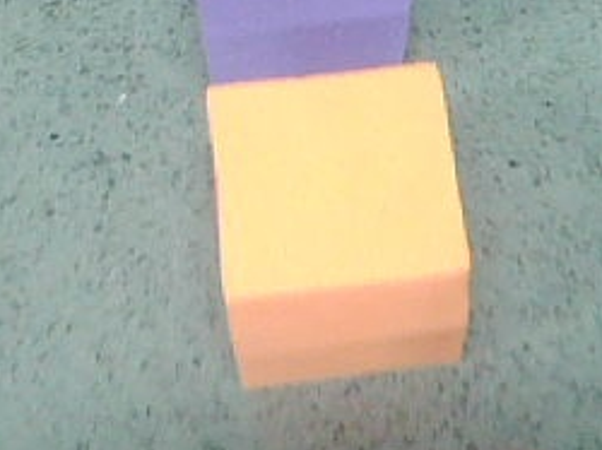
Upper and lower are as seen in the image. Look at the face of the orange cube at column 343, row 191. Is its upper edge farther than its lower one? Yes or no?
yes
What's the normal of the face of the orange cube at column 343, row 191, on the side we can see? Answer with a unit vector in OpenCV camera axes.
[-0.05, -0.44, -0.89]
